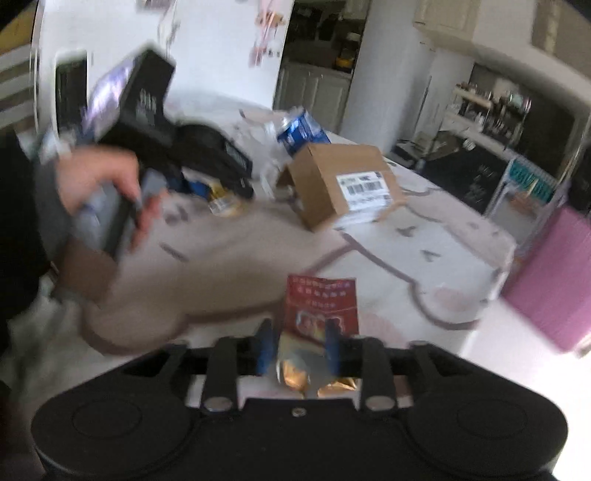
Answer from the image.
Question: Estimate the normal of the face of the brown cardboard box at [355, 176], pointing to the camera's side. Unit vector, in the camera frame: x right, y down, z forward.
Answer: (0.46, -0.29, -0.84)

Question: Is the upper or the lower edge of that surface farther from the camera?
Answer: Upper.

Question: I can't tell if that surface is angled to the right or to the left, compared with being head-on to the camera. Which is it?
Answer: Right.

